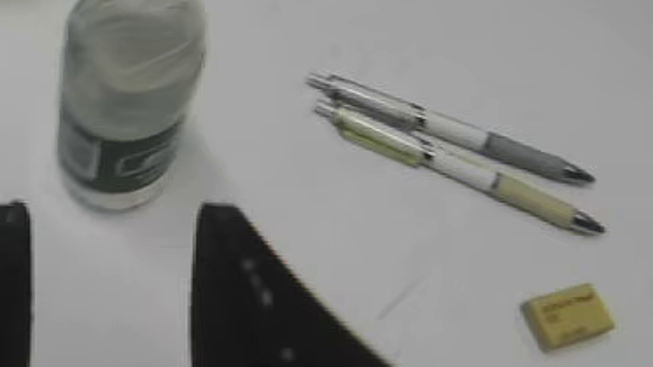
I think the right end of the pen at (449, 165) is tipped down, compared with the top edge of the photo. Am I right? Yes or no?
Yes
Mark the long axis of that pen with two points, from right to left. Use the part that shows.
(604, 230) and (314, 108)
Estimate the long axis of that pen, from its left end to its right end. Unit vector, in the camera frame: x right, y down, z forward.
(0.91, 0.40, 0.02)
